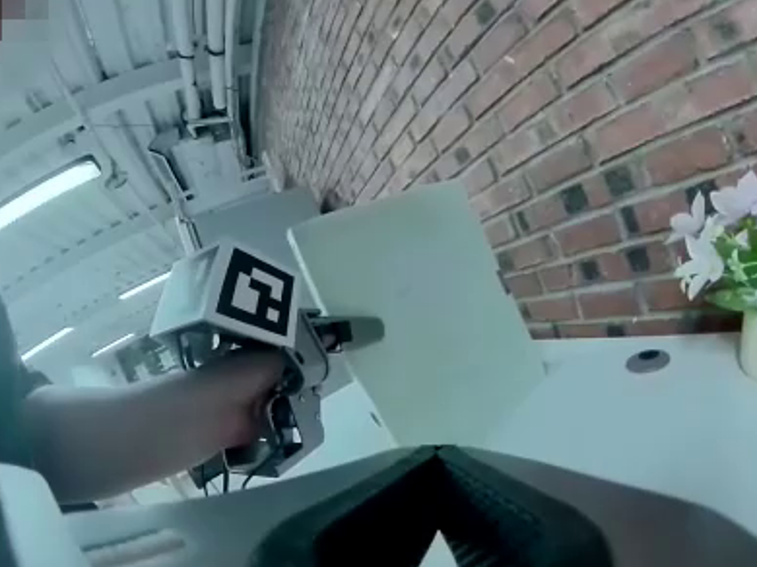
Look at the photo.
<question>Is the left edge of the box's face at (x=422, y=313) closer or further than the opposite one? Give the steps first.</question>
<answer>Normal (right, down, forward): (0.31, -0.14, -0.94)
Result: closer</answer>
